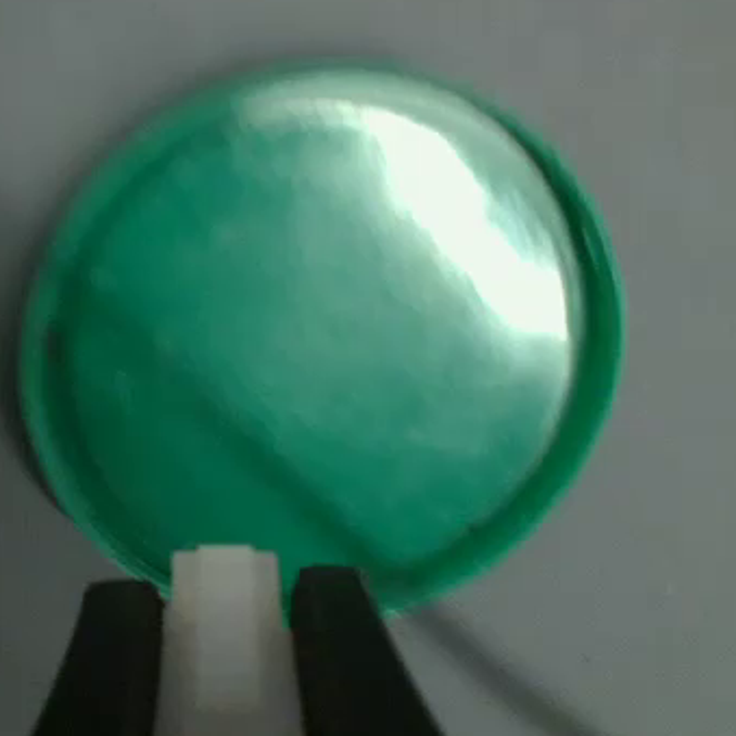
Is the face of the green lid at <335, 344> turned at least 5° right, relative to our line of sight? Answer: Yes.
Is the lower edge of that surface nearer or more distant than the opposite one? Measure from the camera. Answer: More distant.
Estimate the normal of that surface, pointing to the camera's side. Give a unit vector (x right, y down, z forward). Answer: x=0.25, y=0.34, z=-0.91
